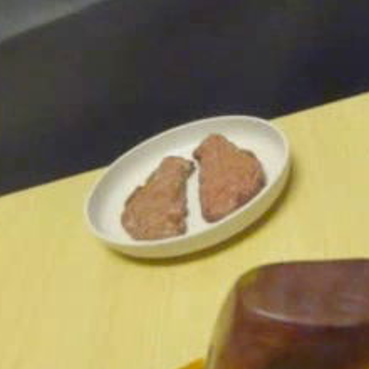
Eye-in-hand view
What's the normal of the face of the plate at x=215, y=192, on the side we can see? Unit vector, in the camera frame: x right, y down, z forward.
x=-0.38, y=-0.76, z=-0.53
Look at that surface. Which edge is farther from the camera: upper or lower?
the upper edge
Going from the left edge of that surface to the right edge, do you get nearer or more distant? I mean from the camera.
nearer
